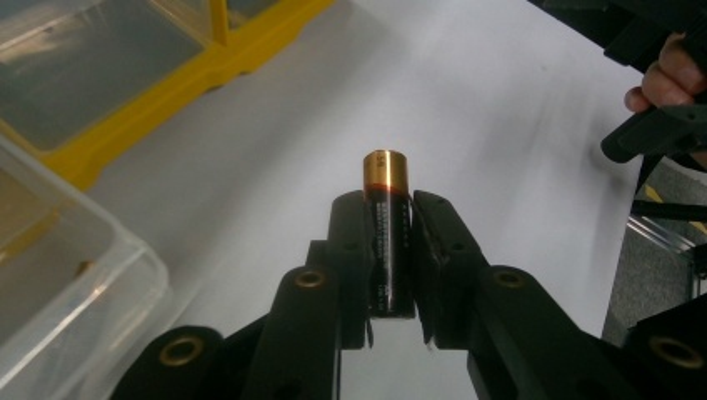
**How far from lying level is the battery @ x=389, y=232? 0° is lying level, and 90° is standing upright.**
11°

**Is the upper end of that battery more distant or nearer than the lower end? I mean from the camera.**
more distant

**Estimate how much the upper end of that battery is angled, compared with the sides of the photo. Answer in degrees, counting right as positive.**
-2

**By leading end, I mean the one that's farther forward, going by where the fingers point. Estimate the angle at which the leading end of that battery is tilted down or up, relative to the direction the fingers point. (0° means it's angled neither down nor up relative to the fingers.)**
up by 59°

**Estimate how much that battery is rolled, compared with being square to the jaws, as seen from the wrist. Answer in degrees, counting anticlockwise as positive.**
1

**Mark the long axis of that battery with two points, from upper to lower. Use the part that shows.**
x=386, y=150 and x=392, y=317

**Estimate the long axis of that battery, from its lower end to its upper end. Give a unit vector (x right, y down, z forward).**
(-0.01, -0.97, 0.23)

